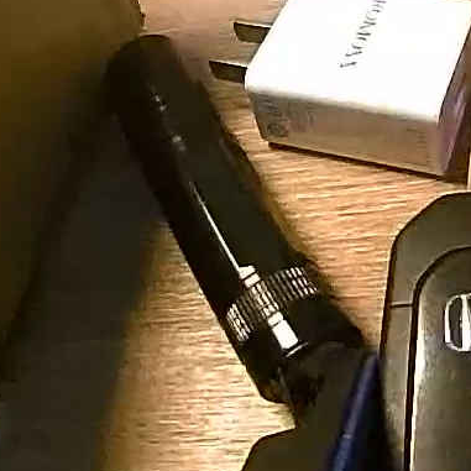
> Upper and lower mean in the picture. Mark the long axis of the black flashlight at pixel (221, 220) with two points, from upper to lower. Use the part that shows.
(128, 43) and (324, 392)
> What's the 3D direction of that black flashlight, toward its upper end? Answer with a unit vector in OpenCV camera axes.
[-0.41, -0.71, 0.57]
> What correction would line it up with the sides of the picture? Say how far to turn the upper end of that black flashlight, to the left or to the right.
Turn it to the right by 29 degrees.
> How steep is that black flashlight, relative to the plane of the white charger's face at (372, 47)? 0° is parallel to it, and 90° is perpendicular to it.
1 degree.
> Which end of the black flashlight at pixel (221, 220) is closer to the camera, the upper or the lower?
The lower end.
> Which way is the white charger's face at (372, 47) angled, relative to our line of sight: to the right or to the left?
To the left.
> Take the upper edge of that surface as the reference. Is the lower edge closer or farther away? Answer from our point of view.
Closer.
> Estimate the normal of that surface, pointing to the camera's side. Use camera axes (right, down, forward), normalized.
[-0.28, -0.48, -0.83]
